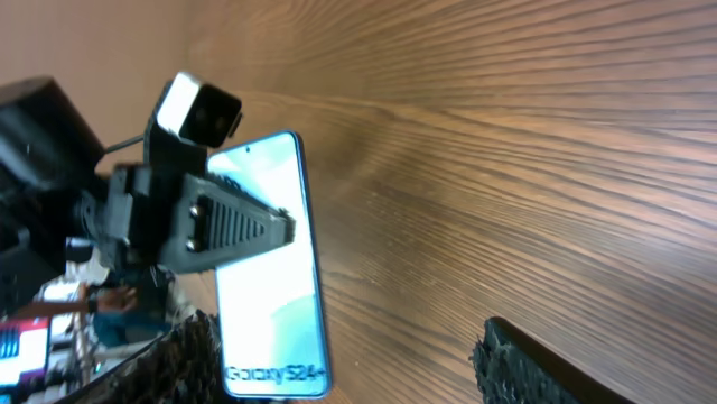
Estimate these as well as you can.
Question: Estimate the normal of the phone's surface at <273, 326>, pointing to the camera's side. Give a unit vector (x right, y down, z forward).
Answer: (-0.44, -0.09, -0.89)

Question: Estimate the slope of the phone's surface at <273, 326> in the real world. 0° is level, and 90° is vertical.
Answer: 22 degrees

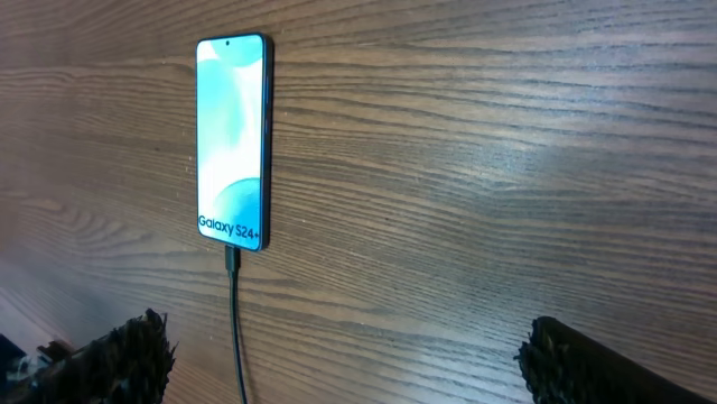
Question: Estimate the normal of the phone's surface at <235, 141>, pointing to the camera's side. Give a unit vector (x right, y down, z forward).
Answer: (-0.49, 0.12, -0.87)

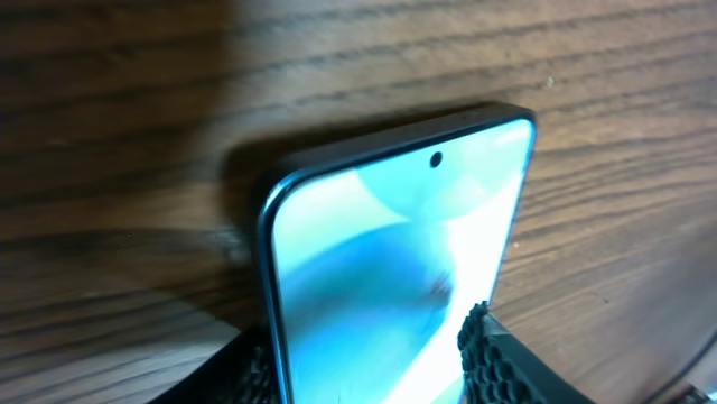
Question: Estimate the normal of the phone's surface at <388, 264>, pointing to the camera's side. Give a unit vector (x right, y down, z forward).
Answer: (0.48, 0.42, -0.77)

